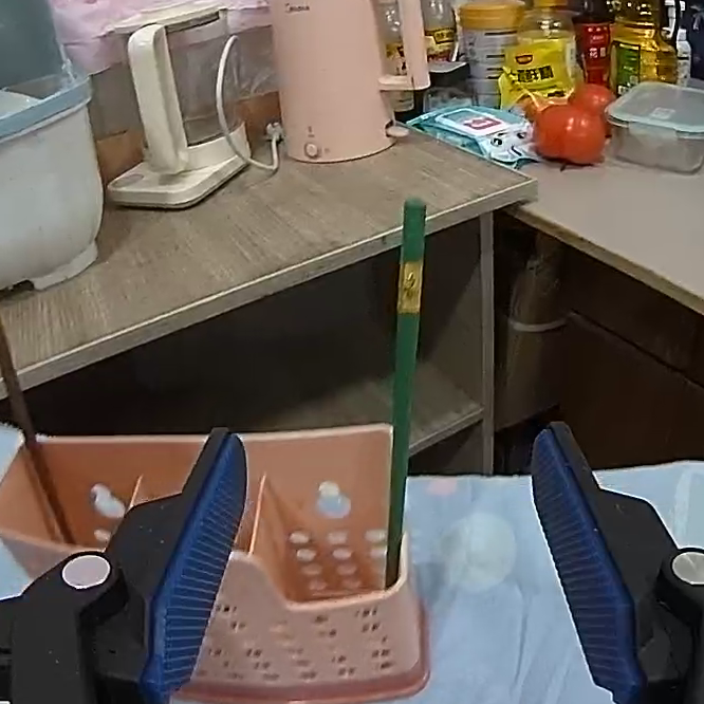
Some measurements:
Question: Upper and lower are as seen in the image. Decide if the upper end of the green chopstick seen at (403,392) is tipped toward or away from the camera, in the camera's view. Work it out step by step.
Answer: Ends: upper (414,198); lower (391,586)
Axis, lower to upper (right, down, forward): x=0.03, y=-0.92, z=-0.39
Result: Toward the camera

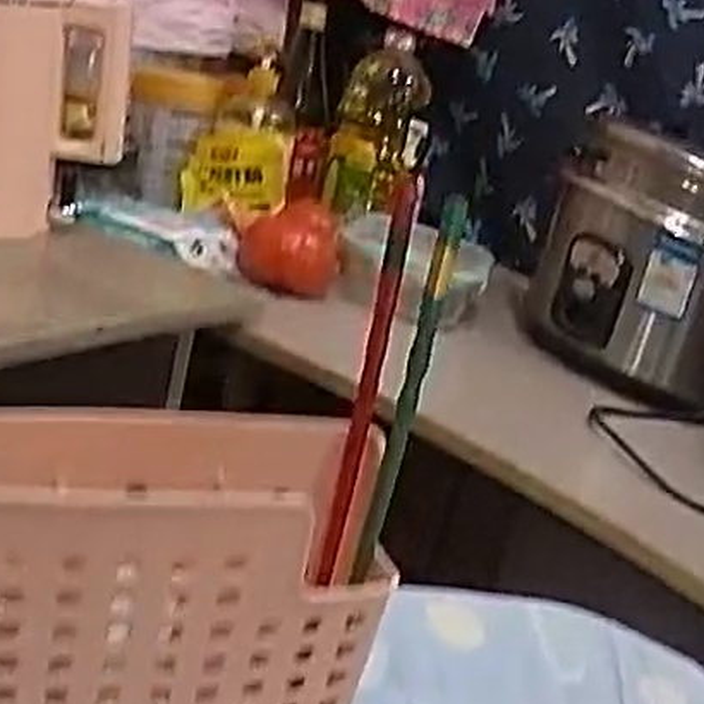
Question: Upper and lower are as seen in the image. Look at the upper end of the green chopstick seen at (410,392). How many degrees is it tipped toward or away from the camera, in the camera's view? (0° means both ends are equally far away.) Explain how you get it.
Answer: Ends: upper (457,197); lower (355,587)
Axis, lower to upper (right, down, forward): x=0.26, y=-0.97, z=-0.03
Result: Toward the camera by 3 degrees

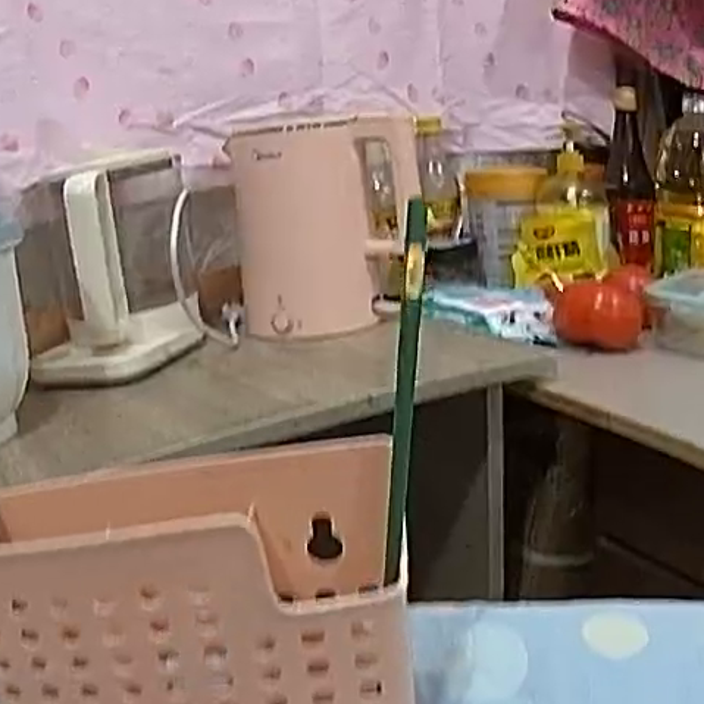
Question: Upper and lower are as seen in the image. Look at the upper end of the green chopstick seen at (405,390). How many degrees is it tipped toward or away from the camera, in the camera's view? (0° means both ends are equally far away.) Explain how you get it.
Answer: Ends: upper (418,197); lower (391,586)
Axis, lower to upper (right, down, forward): x=0.06, y=-1.00, z=-0.06
Result: Toward the camera by 6 degrees

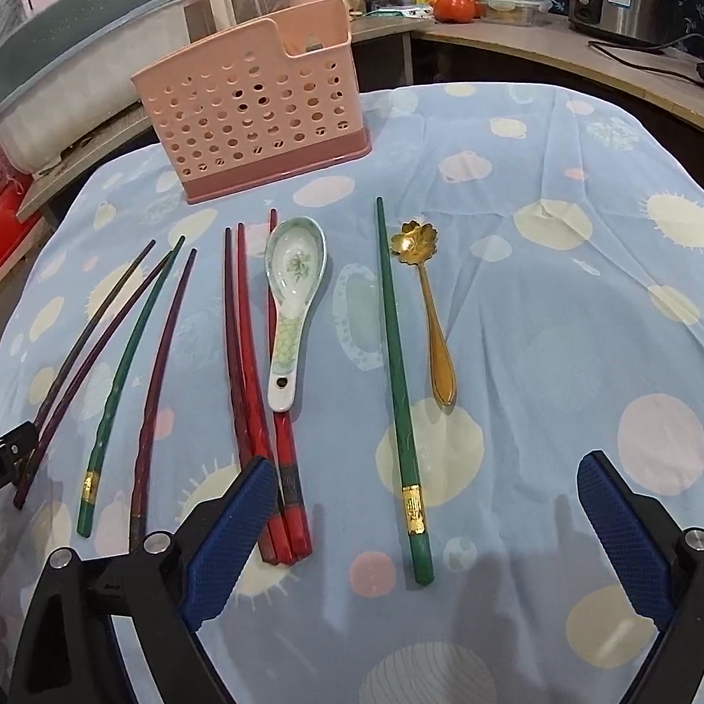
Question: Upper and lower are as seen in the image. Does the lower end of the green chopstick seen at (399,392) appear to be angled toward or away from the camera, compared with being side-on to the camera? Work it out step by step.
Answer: Ends: lower (425,585); upper (379,197)
Axis, upper to lower (right, down, forward): x=0.03, y=0.81, z=-0.59
Result: Toward the camera

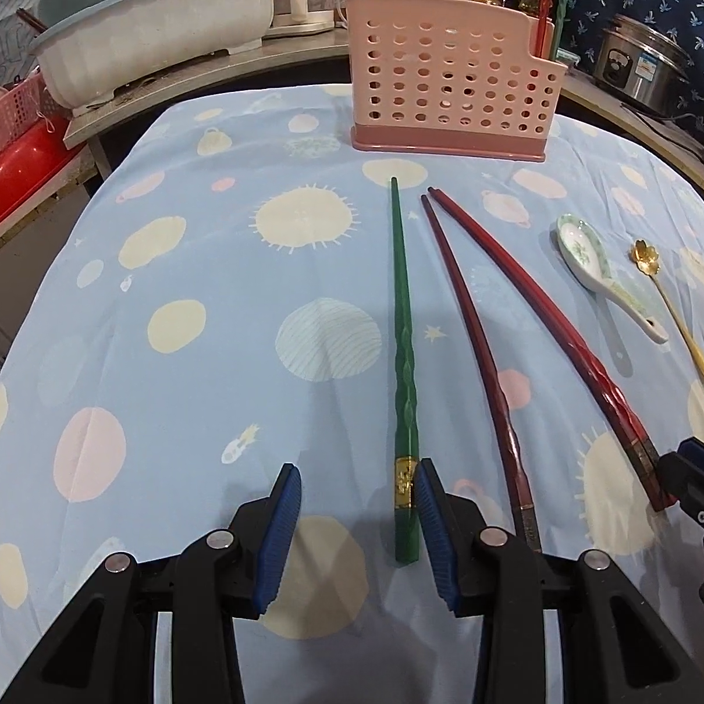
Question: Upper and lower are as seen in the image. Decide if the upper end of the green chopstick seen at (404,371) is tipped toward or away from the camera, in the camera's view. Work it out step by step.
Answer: Ends: upper (394,177); lower (404,565)
Axis, lower to upper (right, down, forward): x=0.05, y=-0.83, z=0.56
Result: Away from the camera

